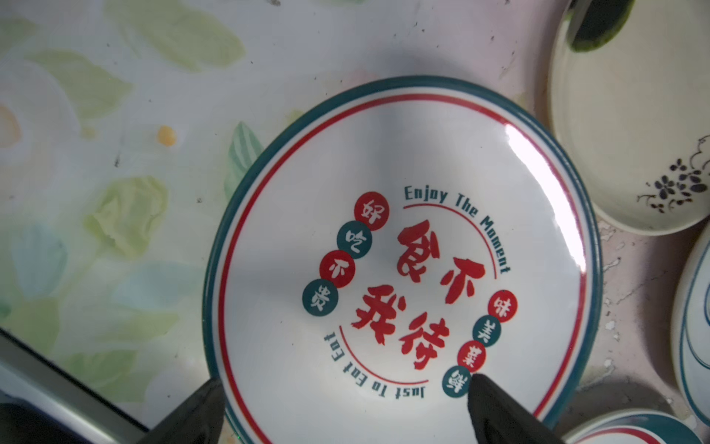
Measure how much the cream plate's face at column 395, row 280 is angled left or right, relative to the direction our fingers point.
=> right by 8°
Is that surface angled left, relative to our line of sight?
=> no
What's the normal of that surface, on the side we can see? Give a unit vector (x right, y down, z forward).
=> [0.18, 0.05, -0.98]
